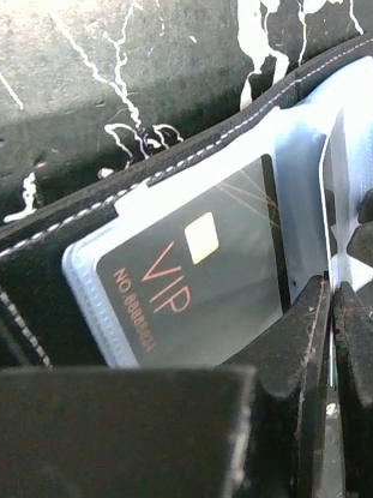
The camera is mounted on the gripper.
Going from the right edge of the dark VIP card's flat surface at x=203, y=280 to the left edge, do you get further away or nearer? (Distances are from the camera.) nearer
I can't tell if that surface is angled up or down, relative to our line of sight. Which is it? down
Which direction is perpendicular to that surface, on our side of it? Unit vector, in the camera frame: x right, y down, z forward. (0.57, 0.25, -0.78)
